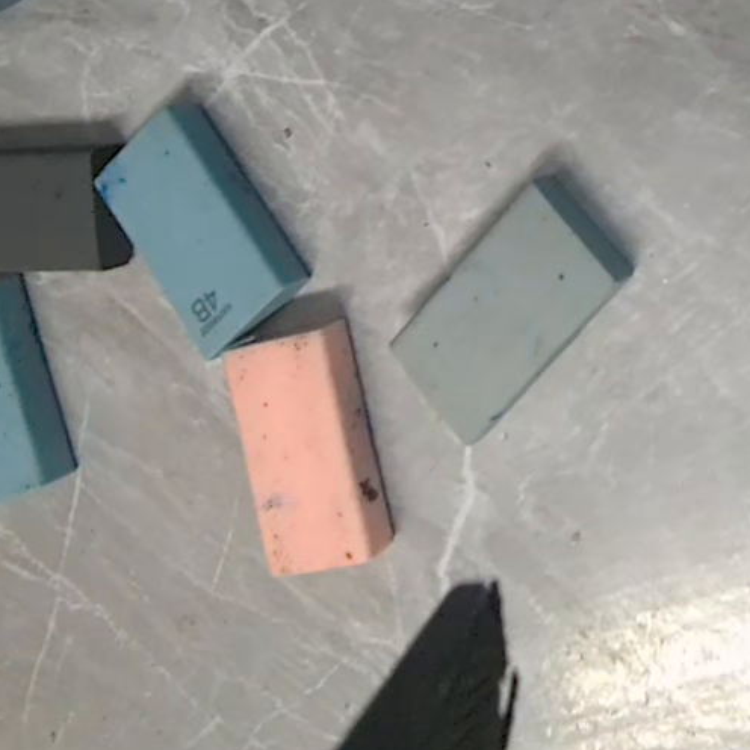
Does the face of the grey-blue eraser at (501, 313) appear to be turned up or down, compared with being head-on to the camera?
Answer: Down
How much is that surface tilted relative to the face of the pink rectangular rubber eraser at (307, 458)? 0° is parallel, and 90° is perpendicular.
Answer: 1 degree
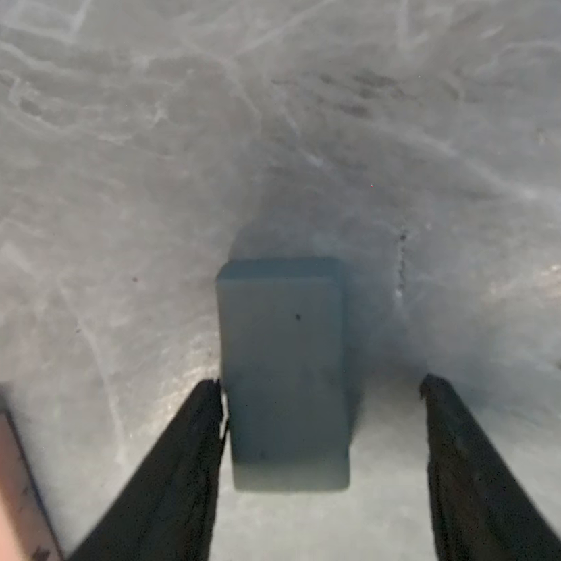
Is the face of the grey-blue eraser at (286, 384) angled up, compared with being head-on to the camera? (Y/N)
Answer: N
